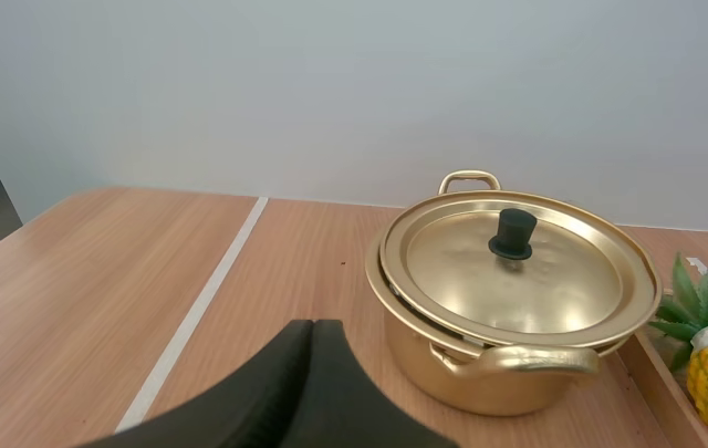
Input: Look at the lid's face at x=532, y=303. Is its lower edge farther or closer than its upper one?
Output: Closer
